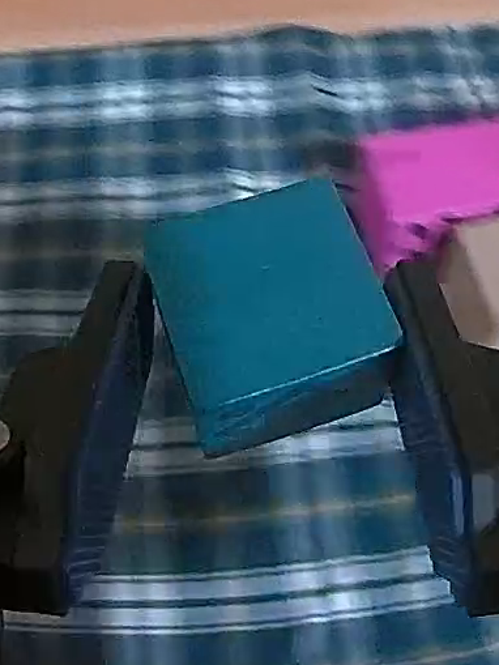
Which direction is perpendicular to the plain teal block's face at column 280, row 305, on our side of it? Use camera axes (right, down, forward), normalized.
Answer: x=-0.02, y=-0.39, z=-0.92
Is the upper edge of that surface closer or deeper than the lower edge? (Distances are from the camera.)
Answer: deeper
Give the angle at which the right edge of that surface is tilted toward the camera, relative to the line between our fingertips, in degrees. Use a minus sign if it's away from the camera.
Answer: 0
